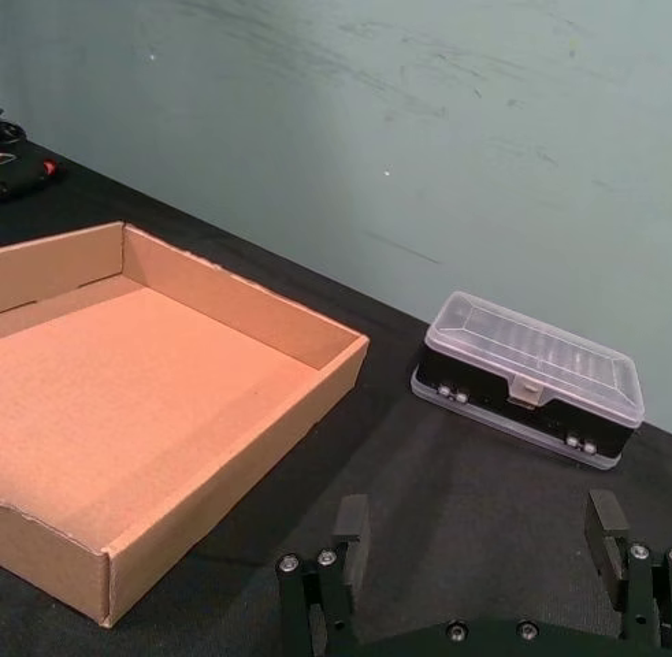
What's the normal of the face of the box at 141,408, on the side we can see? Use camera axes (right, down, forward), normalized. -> [0.23, -0.84, -0.49]
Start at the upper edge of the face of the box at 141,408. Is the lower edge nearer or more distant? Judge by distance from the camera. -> nearer
